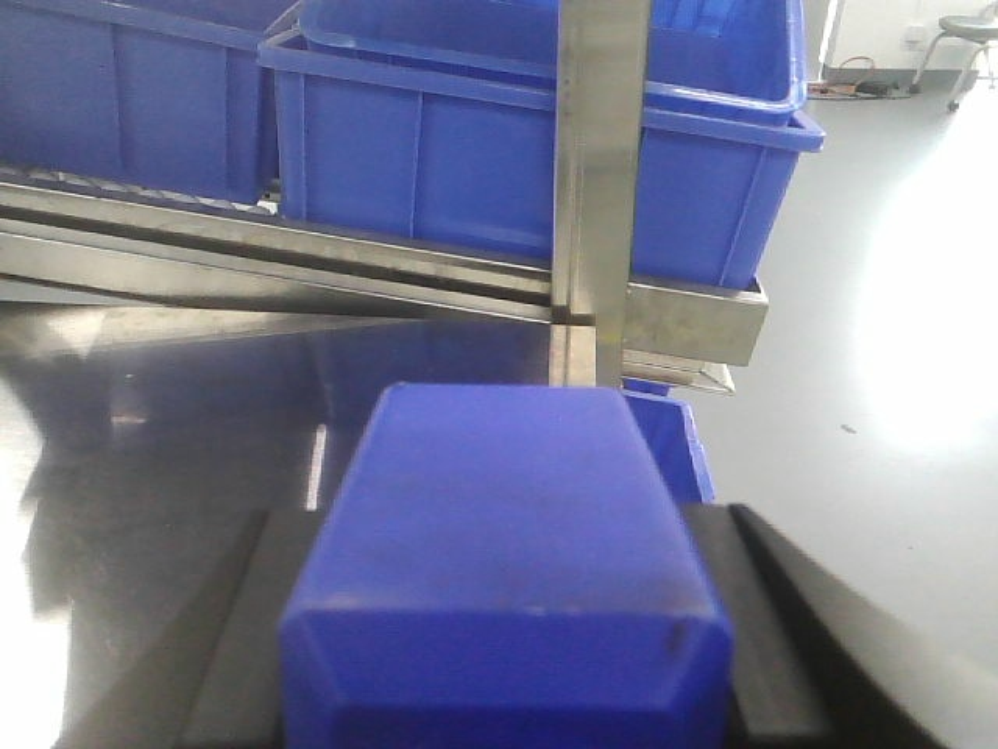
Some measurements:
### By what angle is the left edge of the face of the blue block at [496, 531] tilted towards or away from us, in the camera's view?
Away by 3 degrees.

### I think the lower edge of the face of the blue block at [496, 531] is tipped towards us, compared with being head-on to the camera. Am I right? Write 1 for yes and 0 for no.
1

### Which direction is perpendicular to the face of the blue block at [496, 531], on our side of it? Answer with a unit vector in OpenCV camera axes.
(-0.03, -0.93, -0.38)

